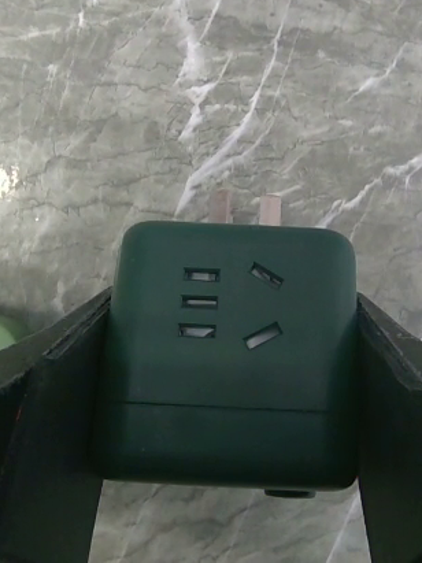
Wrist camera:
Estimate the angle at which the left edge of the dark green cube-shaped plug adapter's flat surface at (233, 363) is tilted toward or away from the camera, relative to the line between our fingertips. toward by 4 degrees
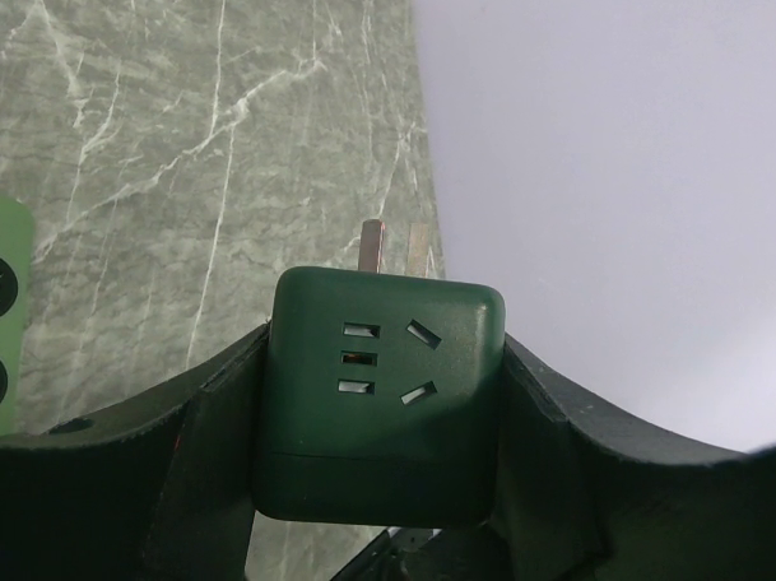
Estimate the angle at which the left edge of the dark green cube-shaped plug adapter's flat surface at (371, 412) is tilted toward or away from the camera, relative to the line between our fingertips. toward by 7 degrees
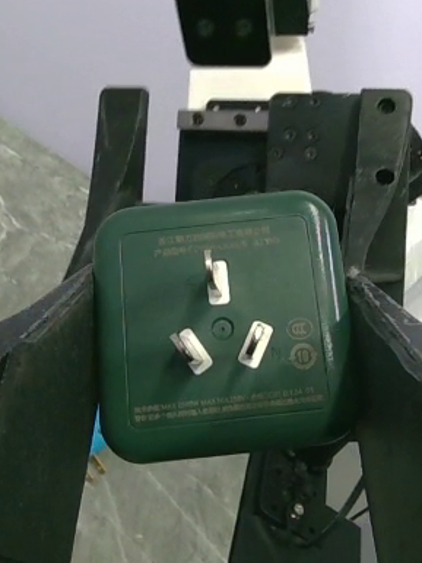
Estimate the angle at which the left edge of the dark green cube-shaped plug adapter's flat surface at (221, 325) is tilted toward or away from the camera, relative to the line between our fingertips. 0 degrees
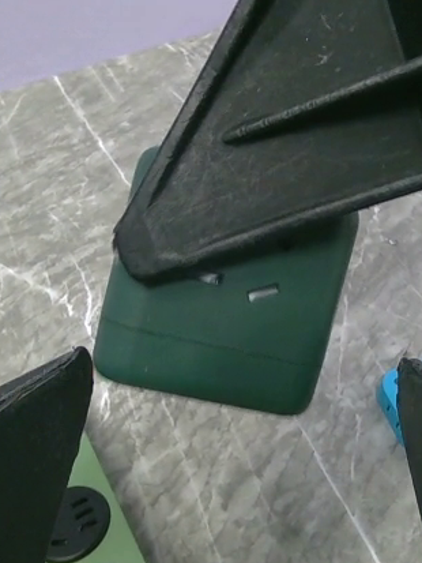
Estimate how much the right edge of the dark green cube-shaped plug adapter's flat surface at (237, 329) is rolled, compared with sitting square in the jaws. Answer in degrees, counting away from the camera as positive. 8
